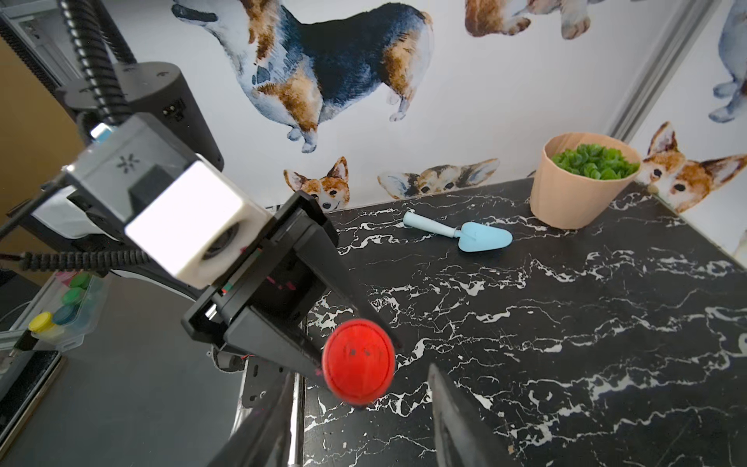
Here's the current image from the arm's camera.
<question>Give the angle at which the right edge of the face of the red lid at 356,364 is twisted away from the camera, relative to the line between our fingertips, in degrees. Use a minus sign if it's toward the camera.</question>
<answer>-4</answer>
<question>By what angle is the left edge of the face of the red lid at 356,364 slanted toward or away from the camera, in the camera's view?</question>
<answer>5 degrees away.</answer>
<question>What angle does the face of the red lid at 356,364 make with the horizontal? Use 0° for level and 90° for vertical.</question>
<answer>21 degrees.</answer>
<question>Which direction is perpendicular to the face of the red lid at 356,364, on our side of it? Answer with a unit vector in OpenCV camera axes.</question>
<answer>x=-0.04, y=-0.37, z=-0.93</answer>
